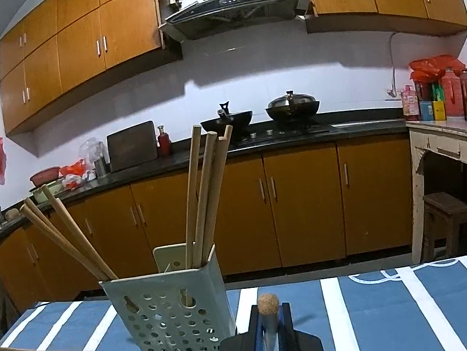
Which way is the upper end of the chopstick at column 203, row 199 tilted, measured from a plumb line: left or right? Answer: Right.
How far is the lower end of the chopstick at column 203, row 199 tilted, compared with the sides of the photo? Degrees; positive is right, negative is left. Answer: -7
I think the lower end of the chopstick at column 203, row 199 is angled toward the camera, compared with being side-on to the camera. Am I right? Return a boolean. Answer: False
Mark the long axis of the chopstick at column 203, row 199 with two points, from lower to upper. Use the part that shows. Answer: column 196, row 267 and column 212, row 131
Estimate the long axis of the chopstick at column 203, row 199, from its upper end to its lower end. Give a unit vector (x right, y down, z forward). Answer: [-0.16, 0.91, 0.39]
